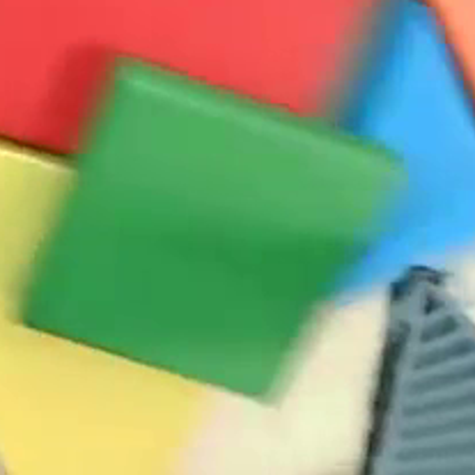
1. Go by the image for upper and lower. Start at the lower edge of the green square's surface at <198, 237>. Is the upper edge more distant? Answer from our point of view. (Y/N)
N
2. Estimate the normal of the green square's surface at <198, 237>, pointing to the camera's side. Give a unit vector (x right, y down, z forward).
(0.14, 0.43, -0.89)
